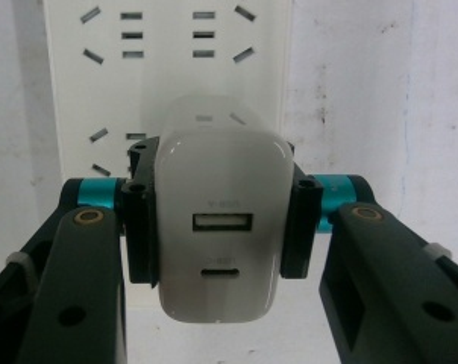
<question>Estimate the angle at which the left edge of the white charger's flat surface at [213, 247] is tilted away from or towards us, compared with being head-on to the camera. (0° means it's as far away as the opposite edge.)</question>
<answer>towards us by 6 deg</answer>
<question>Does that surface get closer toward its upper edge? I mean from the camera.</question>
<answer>yes</answer>
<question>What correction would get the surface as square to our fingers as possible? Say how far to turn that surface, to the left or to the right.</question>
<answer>0 deg</answer>
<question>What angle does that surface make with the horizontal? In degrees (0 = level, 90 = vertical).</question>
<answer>7 deg</answer>
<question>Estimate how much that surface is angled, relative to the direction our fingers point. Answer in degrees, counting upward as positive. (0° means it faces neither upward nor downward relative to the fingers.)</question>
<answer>-5</answer>
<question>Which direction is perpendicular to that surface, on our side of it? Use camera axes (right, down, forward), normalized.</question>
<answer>x=0.14, y=0.39, z=-0.91</answer>
